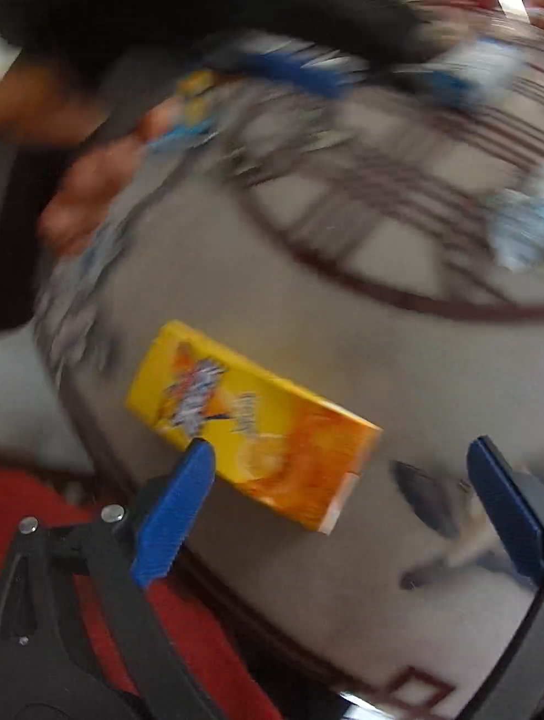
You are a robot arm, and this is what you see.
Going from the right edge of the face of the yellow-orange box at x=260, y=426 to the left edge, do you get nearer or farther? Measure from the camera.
Farther.
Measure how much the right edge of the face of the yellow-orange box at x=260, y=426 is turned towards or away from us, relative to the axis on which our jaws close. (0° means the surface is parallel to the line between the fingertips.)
7° towards.
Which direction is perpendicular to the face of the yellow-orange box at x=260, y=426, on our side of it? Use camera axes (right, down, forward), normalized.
[-0.30, -0.25, -0.92]
